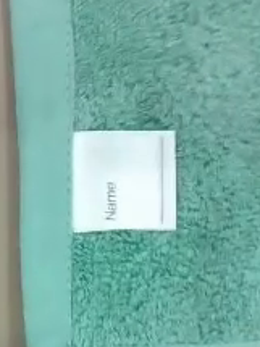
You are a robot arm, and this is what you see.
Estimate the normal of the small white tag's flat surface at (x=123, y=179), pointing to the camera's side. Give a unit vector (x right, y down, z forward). x=0.25, y=0.17, z=-0.95
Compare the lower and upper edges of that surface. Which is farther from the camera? Lower
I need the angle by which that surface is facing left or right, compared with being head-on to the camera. Right by 14°
